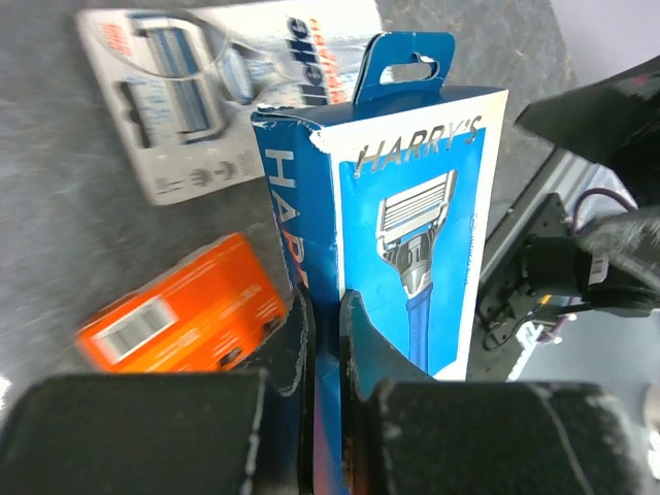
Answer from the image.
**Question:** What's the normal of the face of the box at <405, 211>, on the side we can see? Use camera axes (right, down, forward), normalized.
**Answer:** x=0.69, y=0.33, z=-0.65

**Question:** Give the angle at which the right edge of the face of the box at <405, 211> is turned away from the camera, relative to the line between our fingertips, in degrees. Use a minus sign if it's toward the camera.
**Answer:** 44

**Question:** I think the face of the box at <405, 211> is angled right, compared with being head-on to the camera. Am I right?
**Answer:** Yes.

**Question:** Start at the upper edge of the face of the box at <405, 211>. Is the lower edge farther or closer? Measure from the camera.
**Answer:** Farther.

